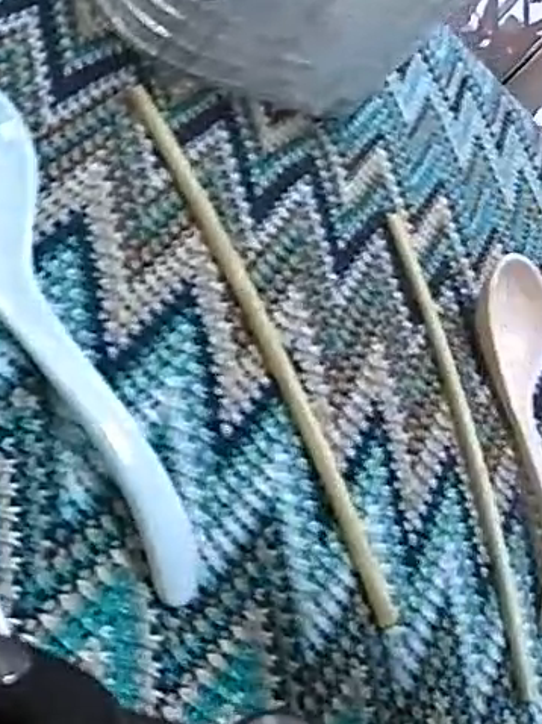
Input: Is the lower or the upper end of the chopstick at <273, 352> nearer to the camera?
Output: lower
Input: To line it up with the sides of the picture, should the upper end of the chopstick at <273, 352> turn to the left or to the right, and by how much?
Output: turn it 26° right
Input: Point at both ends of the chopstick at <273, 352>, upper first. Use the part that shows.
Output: <132, 85> and <391, 627>
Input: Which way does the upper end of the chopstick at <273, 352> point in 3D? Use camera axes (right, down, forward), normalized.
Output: x=-0.45, y=-0.88, z=0.16
